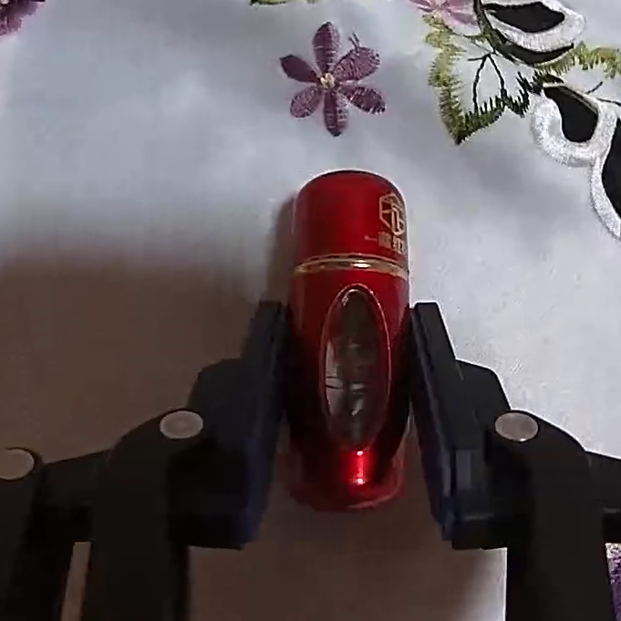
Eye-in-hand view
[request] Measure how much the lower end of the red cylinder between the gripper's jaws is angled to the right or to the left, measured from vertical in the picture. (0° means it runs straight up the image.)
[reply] left by 1 degree
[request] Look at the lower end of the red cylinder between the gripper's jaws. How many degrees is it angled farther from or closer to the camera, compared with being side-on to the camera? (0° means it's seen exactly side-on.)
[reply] closer by 5 degrees
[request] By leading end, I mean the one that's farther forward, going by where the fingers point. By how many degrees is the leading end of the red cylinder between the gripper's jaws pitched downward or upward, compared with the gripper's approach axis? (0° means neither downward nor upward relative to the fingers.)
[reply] up by 54 degrees
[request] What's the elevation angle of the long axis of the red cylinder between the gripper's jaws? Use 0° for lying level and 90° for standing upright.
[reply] 6 degrees
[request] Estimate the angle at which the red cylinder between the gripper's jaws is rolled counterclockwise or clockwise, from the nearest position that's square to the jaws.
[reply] CW by 1 degree
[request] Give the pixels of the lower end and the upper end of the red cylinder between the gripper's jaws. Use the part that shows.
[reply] (x=344, y=509) and (x=348, y=170)
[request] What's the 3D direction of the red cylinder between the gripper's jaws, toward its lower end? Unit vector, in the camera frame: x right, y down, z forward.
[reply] [-0.03, 0.99, -0.13]
